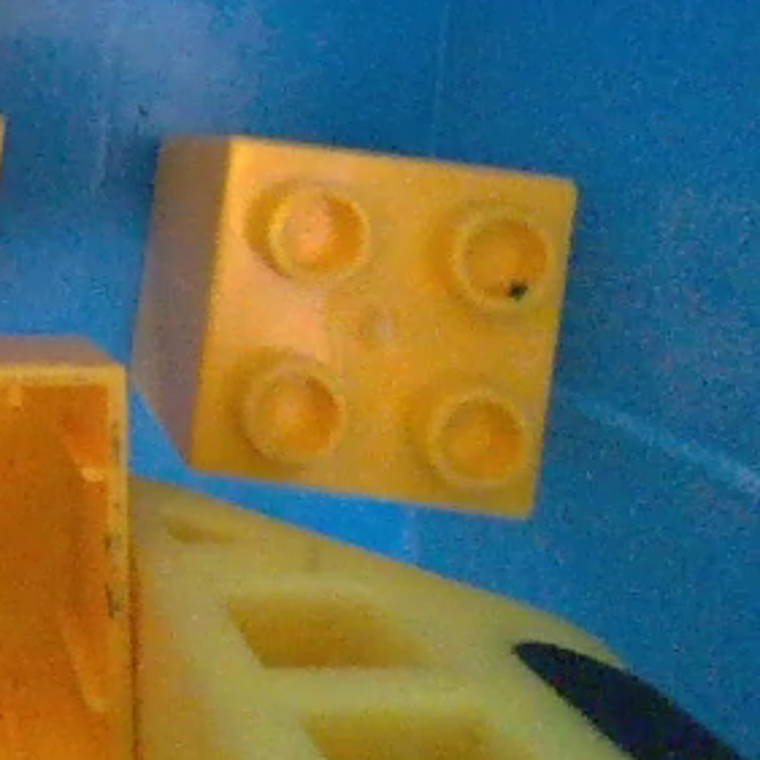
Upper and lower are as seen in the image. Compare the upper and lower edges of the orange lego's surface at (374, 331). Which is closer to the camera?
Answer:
Upper.
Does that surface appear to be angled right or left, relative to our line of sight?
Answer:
Right.
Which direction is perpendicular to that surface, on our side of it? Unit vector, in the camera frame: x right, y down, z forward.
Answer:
(0.35, 0.23, -0.91)
